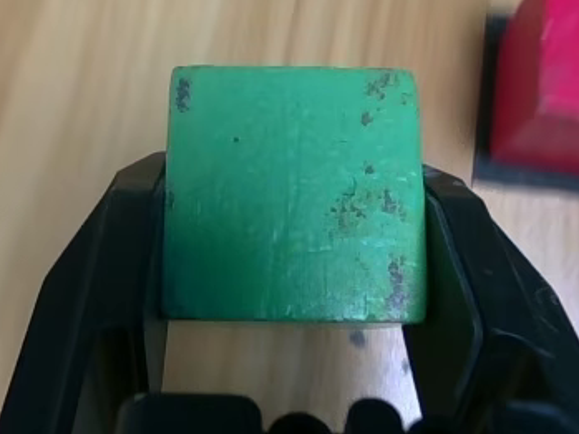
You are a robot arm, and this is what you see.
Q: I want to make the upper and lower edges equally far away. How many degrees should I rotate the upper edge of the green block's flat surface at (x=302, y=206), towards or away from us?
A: turn it 11 degrees towards us
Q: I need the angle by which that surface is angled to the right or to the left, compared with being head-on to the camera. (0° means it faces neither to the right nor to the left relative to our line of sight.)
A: 3 degrees right
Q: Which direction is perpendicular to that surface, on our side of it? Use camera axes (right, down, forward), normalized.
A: x=0.04, y=-0.17, z=-0.98
